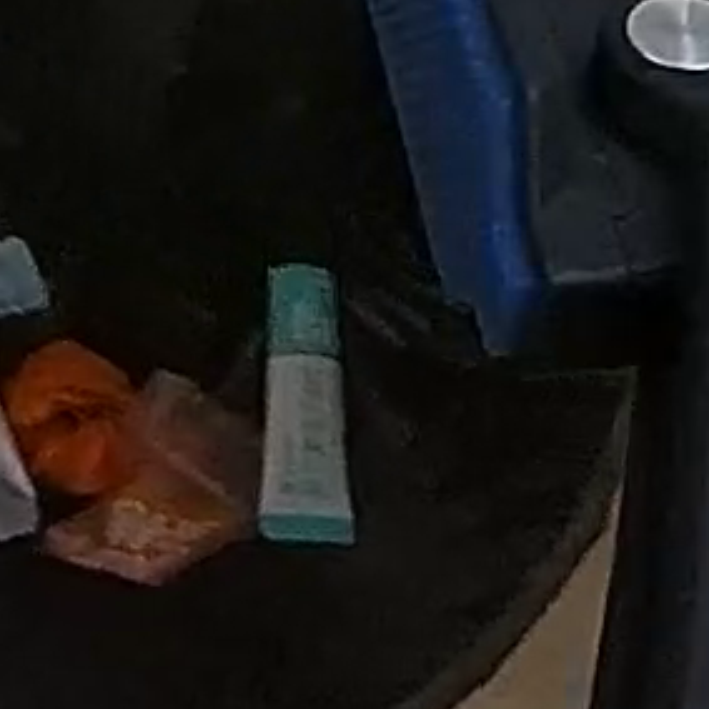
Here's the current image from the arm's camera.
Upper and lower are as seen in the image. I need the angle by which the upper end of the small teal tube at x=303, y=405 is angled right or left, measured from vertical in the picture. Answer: 0°.
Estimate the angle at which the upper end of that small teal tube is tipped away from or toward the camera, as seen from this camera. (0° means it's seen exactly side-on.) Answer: 27° away.
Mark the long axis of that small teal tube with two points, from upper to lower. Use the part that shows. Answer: x=302, y=261 and x=304, y=549
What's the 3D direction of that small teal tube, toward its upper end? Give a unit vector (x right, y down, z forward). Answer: (-0.05, -0.88, 0.48)
